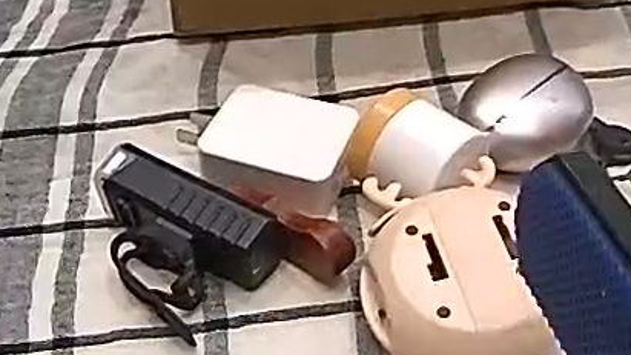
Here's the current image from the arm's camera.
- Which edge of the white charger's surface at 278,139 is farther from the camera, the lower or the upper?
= upper
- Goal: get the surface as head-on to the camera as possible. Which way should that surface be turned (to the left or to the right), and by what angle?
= turn it 2° right
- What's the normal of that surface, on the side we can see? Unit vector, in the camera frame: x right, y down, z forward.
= [0.00, -0.70, -0.71]
